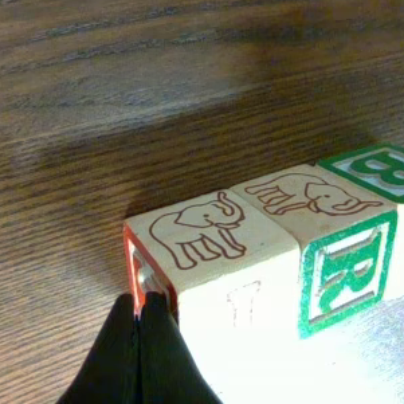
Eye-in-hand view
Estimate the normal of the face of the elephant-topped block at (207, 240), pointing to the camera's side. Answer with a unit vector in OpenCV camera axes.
x=0.00, y=-0.84, z=-0.54
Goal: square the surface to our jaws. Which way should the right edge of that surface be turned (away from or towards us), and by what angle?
turn it 5 deg away from us
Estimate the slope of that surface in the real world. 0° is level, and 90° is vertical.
87 deg
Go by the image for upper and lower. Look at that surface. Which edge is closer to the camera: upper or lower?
the lower edge
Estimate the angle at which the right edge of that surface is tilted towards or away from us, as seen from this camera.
1 deg away from us
